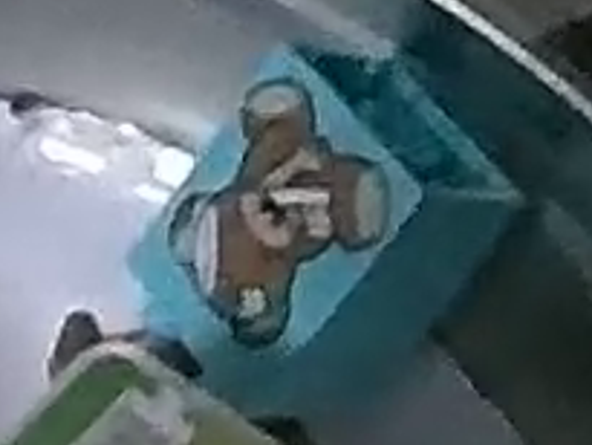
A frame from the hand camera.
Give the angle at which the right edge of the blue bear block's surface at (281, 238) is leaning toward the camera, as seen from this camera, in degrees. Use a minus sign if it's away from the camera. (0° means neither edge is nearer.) 32
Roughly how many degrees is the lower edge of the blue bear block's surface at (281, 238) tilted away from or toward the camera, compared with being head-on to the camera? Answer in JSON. {"direction": "toward", "degrees": 2}
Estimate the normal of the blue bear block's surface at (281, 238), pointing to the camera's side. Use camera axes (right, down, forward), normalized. (-0.52, -0.03, -0.86)
